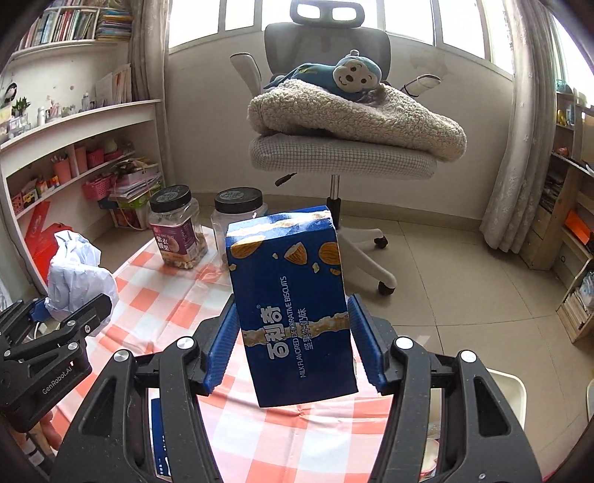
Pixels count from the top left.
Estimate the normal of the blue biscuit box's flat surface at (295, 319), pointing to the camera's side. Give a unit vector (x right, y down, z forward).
x=0.03, y=-0.08, z=-1.00
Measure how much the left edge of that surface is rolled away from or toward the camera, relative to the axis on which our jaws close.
1° toward
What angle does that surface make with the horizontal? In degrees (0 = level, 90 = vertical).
53°
